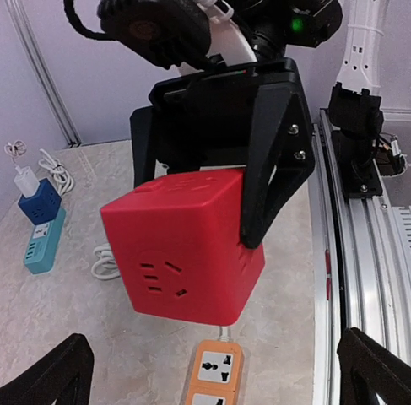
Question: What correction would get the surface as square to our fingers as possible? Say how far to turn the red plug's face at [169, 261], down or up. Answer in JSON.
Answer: {"turn": "down", "degrees": 4}

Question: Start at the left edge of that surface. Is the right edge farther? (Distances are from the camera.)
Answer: no

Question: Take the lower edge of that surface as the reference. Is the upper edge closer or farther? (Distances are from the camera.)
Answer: closer

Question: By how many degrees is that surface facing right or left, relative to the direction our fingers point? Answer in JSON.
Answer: {"direction": "left", "degrees": 22}

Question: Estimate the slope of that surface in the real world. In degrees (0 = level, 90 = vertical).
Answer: 66°

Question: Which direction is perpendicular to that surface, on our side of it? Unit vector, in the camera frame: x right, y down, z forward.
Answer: [-0.39, 0.36, -0.85]

